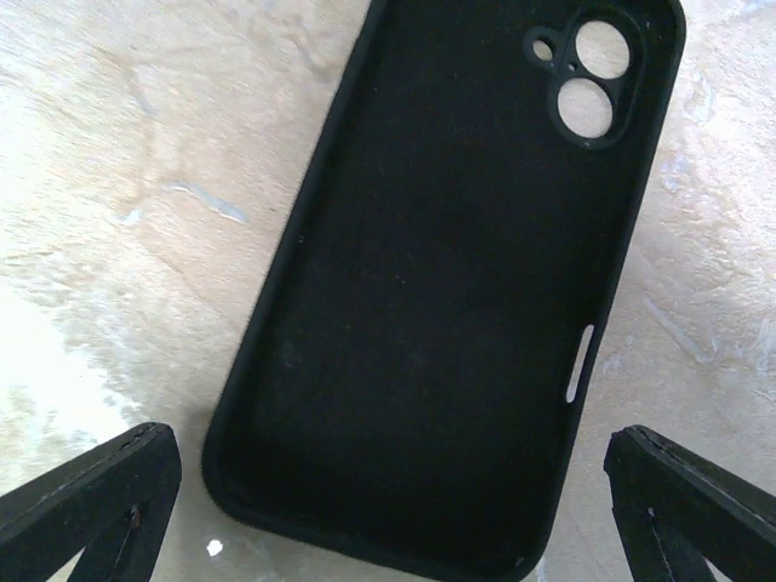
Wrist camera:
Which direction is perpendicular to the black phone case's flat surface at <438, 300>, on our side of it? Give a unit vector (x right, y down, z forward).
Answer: (0.17, -0.07, -0.98)
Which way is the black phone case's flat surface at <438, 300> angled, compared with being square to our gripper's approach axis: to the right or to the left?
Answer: Right.
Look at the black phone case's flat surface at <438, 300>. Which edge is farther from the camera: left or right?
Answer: Right.
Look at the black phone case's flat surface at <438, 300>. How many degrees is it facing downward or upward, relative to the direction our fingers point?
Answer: Up by 30 degrees.
